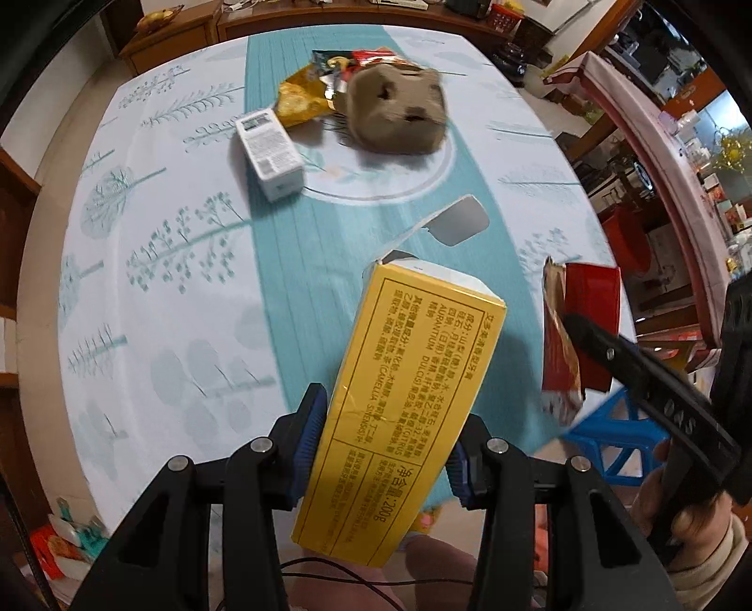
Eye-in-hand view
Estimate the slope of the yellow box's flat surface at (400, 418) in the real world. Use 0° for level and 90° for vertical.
19 degrees
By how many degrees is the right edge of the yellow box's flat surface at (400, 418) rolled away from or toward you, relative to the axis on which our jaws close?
Toward me by 7 degrees
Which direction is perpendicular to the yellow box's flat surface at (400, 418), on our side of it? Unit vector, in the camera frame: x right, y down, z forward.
x=-0.10, y=-0.03, z=-0.99
